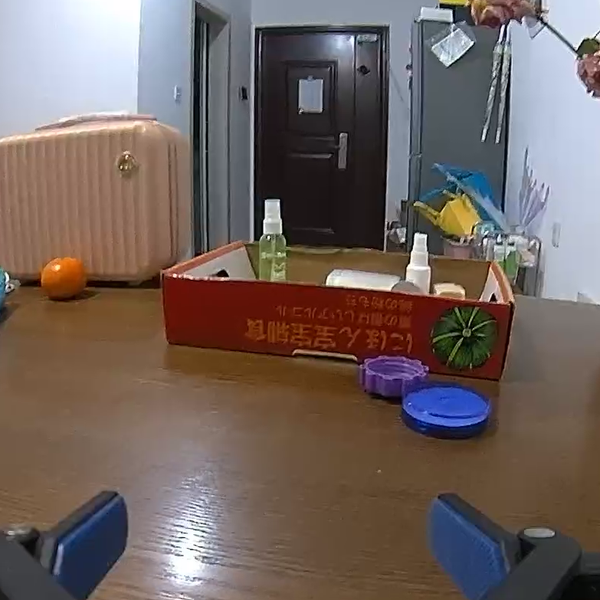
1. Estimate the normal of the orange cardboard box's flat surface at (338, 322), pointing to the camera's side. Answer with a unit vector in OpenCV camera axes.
[-0.26, 0.26, -0.93]
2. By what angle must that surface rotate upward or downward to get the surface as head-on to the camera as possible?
Turn it 18 degrees up.
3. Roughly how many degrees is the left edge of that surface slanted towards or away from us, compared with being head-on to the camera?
12 degrees away.
